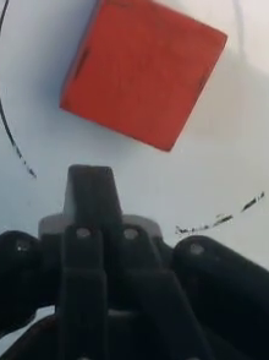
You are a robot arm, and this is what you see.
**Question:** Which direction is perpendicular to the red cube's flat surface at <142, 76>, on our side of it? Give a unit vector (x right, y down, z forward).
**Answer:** (0.04, 0.34, -0.94)

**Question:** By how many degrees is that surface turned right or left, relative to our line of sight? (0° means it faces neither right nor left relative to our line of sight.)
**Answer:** right by 3°

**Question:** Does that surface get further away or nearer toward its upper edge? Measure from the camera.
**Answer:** nearer

